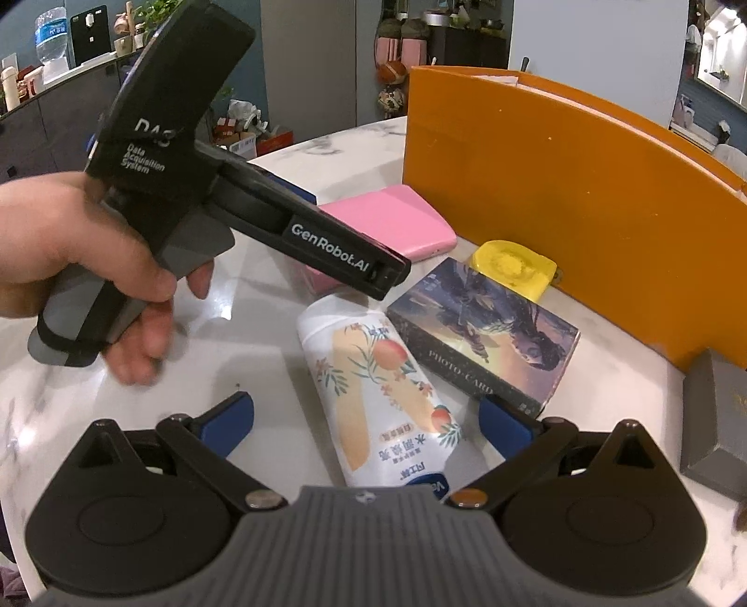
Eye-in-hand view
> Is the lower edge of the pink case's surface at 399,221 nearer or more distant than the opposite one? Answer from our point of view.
nearer
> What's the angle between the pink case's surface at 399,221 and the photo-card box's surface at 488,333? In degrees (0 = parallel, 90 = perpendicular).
7°
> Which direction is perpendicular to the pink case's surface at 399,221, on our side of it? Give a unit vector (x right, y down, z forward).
x=0.03, y=-0.61, z=-0.79
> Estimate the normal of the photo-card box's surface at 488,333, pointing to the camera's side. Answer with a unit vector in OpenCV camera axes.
x=0.01, y=-0.71, z=-0.71
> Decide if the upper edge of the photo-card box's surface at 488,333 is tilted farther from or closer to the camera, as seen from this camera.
farther from the camera
